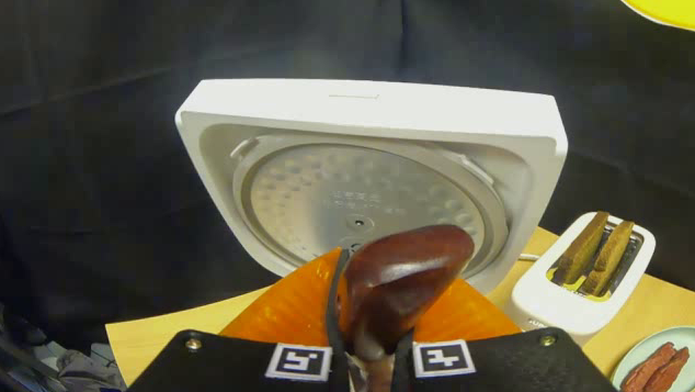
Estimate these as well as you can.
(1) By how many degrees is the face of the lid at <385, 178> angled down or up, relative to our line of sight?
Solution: 41 deg down
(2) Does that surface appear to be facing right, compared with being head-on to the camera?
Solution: Nope
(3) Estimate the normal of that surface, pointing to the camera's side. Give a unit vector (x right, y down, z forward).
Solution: (-0.26, 0.68, -0.69)
